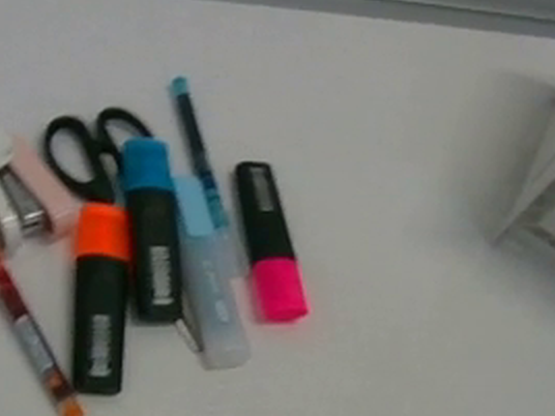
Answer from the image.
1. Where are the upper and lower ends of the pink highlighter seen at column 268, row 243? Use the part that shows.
column 249, row 160 and column 285, row 322
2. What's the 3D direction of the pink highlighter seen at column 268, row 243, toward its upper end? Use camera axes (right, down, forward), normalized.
x=-0.19, y=-0.78, z=0.59
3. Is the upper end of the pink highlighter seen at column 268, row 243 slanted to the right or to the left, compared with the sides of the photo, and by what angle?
12° to the left
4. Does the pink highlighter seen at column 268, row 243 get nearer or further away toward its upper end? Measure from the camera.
Further away
